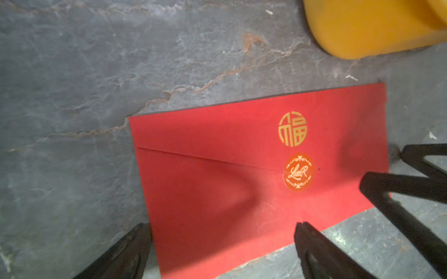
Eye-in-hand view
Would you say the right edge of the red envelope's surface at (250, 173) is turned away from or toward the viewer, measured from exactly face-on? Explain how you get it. Normal (right, down, forward): [0.29, 0.04, -0.96]
Result: away from the viewer
